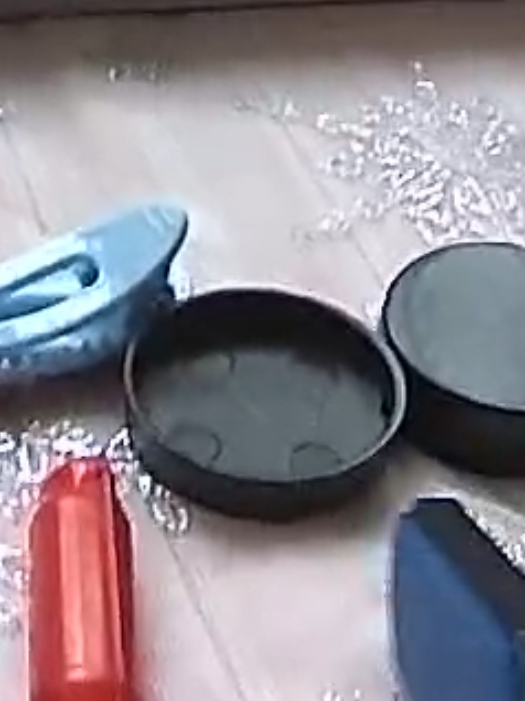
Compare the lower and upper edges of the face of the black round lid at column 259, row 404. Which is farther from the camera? the upper edge
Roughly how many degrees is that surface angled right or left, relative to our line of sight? right by 6 degrees
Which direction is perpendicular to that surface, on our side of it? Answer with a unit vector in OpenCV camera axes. [0.08, -0.75, -0.65]
